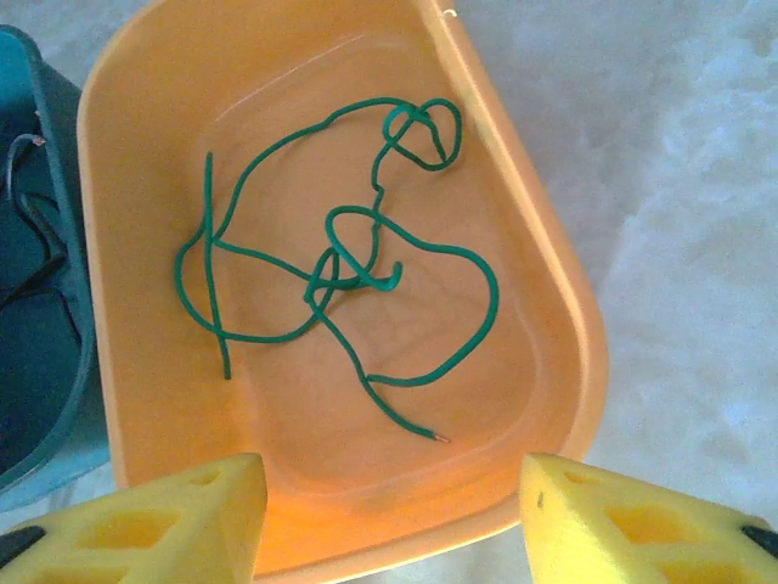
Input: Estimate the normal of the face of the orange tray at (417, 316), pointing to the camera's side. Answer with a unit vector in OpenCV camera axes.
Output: (-0.33, -0.23, -0.92)
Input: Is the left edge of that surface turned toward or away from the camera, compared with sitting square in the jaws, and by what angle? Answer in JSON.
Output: {"direction": "away", "degrees": 19}
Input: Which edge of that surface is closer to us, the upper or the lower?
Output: Lower
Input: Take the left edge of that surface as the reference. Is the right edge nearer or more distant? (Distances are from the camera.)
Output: Nearer
